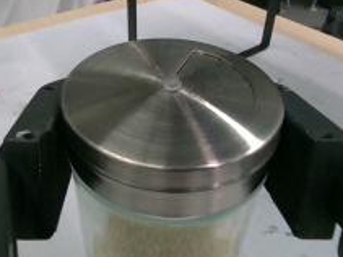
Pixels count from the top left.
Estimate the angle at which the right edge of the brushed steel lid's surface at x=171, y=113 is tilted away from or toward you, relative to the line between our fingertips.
0 deg.
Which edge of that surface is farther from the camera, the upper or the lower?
Upper.
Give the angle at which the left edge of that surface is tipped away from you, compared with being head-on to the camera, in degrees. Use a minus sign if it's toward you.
-7
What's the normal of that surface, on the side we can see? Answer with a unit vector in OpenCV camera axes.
[0.08, -0.72, -0.69]
